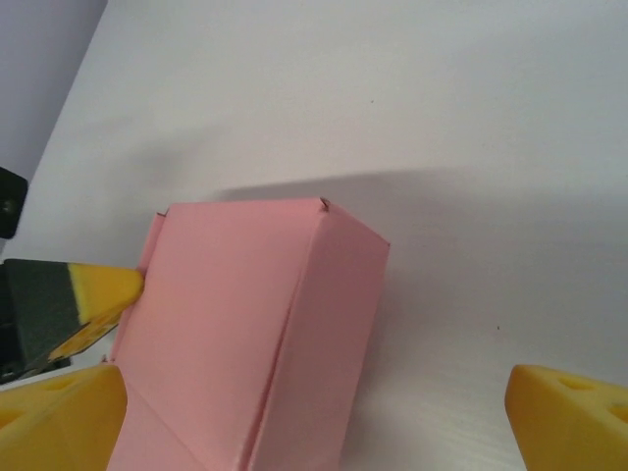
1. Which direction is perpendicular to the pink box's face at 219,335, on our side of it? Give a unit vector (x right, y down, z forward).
(-0.70, -0.30, -0.65)
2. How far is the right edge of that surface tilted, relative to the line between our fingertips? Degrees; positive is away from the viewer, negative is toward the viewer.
-43
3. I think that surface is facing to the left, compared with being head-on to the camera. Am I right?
Yes
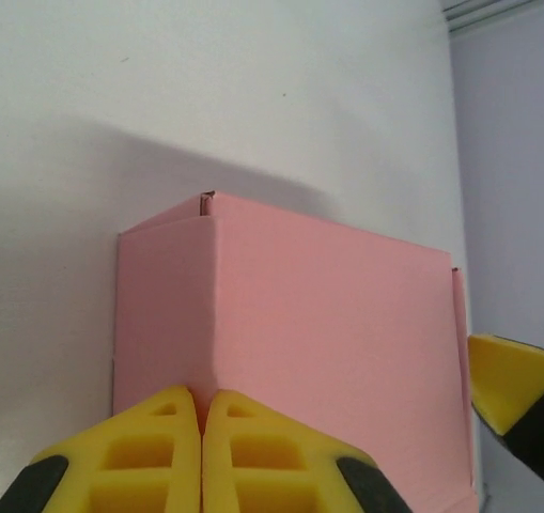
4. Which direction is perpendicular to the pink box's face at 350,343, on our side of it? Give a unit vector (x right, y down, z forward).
(0.77, -0.10, -0.63)
